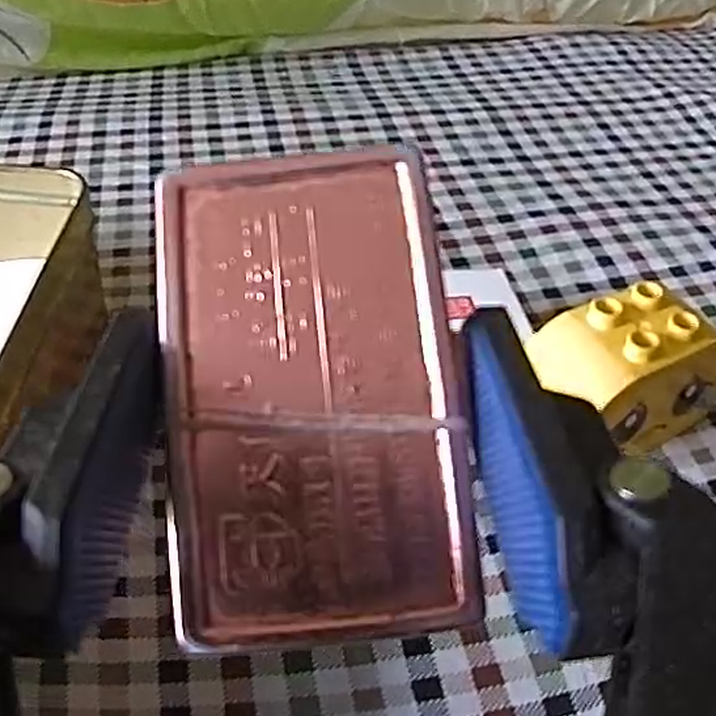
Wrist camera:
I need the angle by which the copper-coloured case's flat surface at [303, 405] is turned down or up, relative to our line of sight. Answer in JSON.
{"direction": "up", "degrees": 10}
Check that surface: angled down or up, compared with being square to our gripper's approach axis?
up
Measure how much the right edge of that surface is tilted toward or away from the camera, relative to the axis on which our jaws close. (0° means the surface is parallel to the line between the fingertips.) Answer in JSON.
{"direction": "toward", "degrees": 3}
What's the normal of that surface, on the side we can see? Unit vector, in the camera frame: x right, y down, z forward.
x=0.03, y=-0.23, z=-0.97
